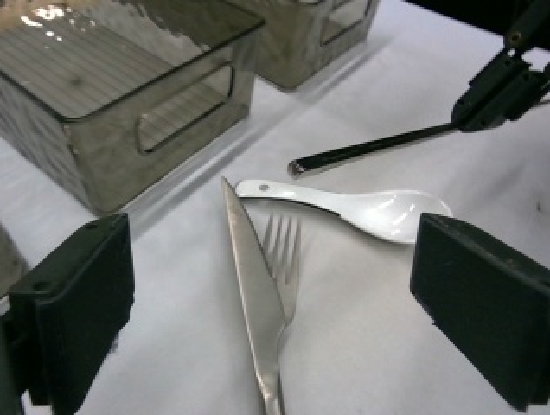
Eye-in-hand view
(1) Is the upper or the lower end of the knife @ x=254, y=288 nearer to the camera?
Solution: lower
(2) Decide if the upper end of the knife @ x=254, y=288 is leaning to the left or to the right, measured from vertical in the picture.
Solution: left
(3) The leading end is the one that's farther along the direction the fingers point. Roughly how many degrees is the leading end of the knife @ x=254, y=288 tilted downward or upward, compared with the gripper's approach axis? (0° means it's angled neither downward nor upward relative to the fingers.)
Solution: 38° up
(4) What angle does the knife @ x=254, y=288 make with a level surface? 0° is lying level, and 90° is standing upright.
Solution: 3°
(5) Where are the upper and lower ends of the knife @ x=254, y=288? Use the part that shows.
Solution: x=232, y=177 and x=280, y=414
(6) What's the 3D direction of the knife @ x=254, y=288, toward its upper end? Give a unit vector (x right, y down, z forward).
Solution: (-0.22, -0.81, 0.54)
